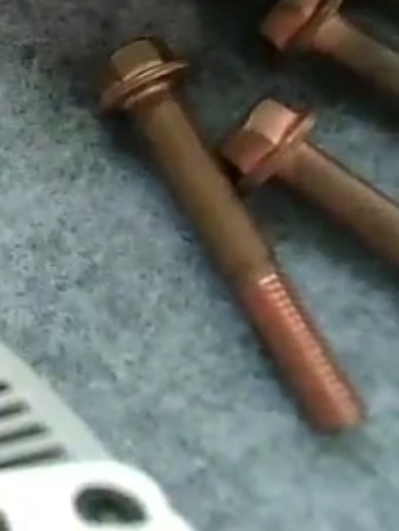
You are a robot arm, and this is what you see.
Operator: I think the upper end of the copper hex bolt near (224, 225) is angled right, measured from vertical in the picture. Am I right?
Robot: Nope.
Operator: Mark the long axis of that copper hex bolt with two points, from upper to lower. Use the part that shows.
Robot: (117, 49) and (345, 429)
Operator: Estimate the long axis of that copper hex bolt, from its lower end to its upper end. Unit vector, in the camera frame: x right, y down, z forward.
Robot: (-0.45, -0.89, -0.01)
